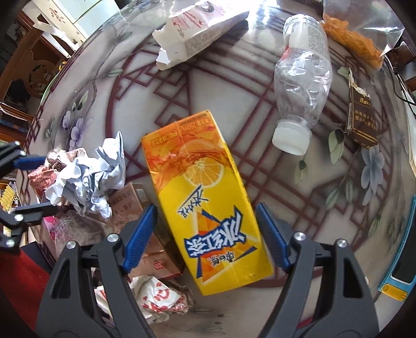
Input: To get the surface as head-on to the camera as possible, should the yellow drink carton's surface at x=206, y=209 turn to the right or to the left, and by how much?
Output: Turn it 7 degrees to the right.
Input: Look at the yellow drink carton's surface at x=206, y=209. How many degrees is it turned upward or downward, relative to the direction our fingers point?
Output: 23 degrees upward.
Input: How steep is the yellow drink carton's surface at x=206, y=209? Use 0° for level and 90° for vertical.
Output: 1 degree.
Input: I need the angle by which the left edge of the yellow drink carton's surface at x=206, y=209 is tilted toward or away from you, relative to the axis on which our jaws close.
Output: 6 degrees away from me.
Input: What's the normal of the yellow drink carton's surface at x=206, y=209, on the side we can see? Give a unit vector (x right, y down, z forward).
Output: x=-0.10, y=-0.10, z=-0.99
